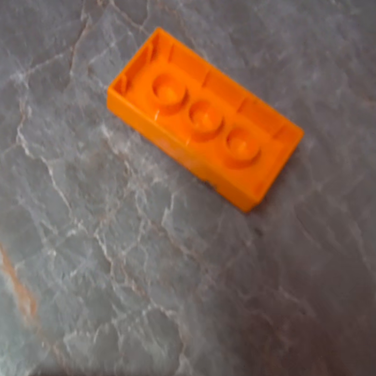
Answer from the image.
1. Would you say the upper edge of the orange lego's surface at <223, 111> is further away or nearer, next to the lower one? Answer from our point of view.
Further away.
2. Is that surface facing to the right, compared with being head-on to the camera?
Yep.
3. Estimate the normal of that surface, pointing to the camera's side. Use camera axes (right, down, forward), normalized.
[0.22, -0.37, -0.90]
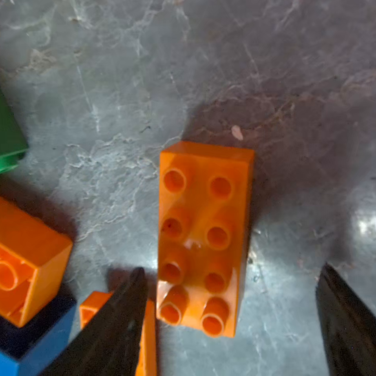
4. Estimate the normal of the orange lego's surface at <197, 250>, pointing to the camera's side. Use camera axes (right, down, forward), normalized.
[-0.31, 0.25, -0.92]
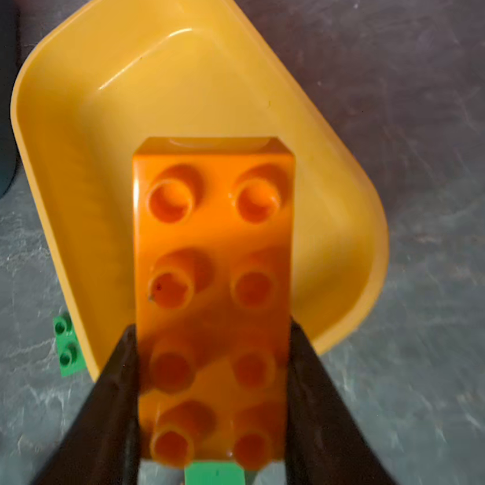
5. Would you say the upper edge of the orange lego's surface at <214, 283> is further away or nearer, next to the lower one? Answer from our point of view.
Nearer.
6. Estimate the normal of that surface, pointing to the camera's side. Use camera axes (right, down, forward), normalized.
[0.07, 0.35, -0.94]
